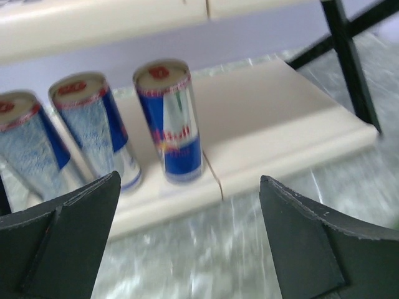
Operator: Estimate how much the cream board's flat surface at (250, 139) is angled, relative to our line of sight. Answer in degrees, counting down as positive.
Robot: -47
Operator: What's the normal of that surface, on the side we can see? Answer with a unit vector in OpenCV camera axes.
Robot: (-0.09, -0.70, -0.71)
